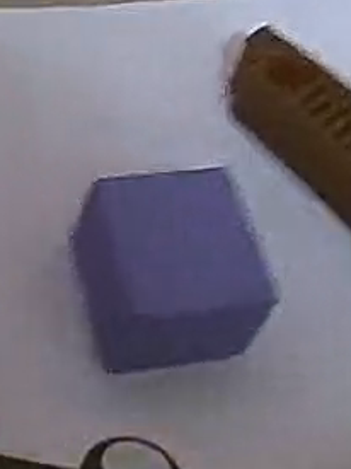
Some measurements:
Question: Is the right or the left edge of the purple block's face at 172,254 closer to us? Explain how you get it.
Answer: Normal (right, down, forward): (0.32, -0.63, -0.71)
Result: The left edge

